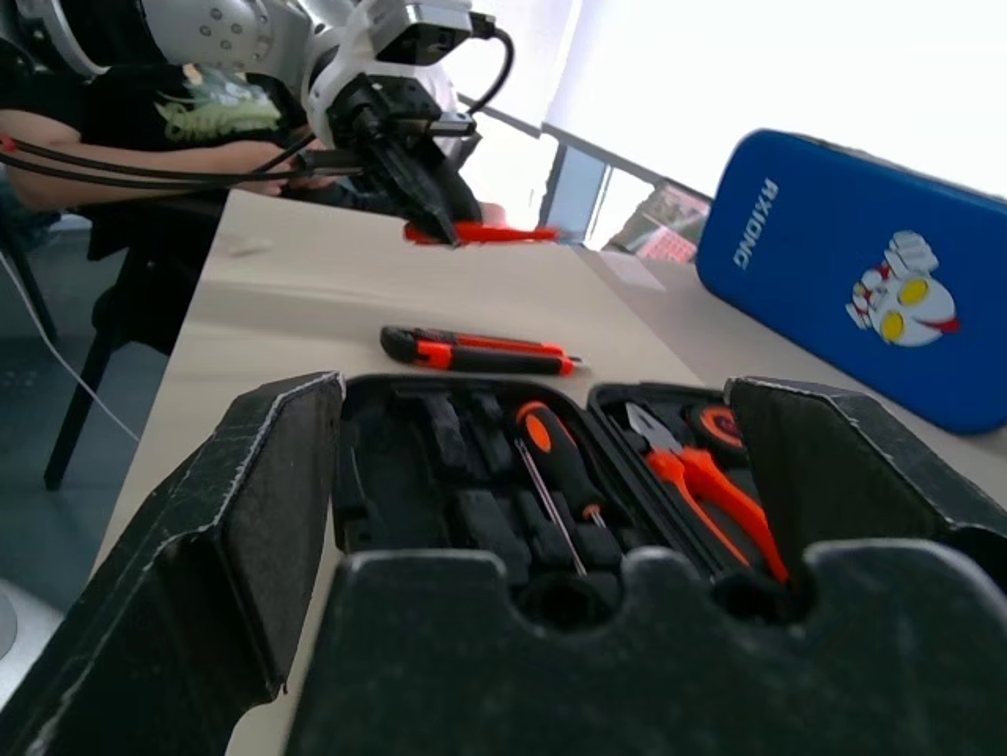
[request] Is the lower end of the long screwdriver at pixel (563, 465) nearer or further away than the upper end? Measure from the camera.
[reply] nearer
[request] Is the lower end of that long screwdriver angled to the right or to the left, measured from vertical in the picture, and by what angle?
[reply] right by 32 degrees
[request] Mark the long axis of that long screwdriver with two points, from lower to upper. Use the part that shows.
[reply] (602, 528) and (525, 404)
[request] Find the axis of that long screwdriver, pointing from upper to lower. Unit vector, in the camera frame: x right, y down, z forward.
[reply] (0.34, 0.56, -0.76)
